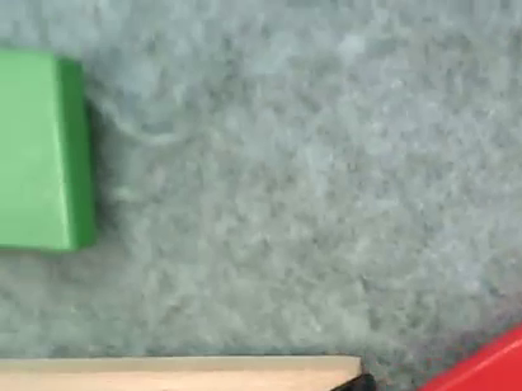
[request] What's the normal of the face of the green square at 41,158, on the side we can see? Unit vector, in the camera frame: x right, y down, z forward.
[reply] x=-0.18, y=0.09, z=-0.98
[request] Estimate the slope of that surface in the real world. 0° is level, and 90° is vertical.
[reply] 1 degree
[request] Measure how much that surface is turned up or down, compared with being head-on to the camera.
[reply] down by 4 degrees
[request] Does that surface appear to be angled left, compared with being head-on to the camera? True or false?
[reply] true
